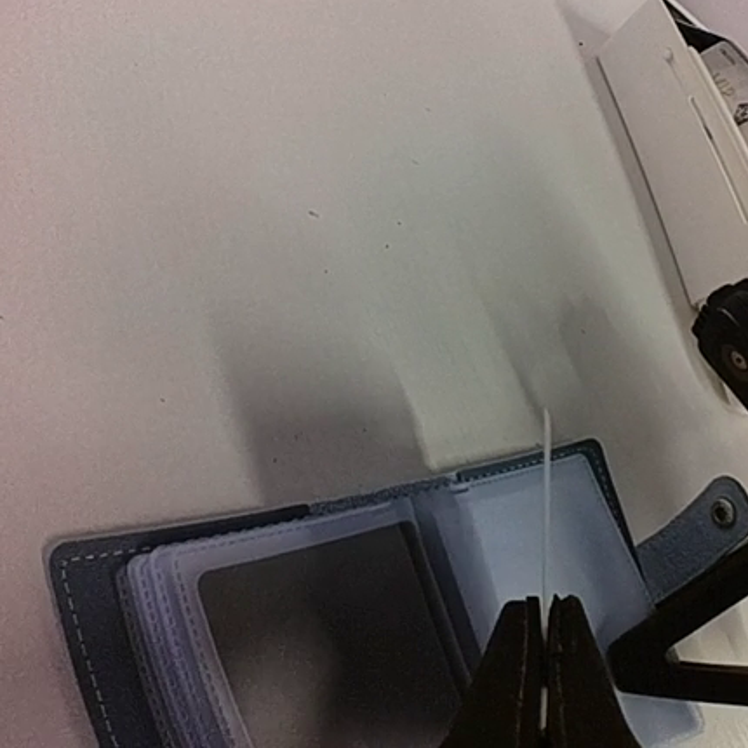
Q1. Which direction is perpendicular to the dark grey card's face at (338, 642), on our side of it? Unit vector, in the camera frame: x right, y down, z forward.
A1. x=0.46, y=-0.32, z=-0.83

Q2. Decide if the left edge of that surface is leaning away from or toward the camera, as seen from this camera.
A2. Toward.

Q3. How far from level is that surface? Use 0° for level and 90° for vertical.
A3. 2 degrees.

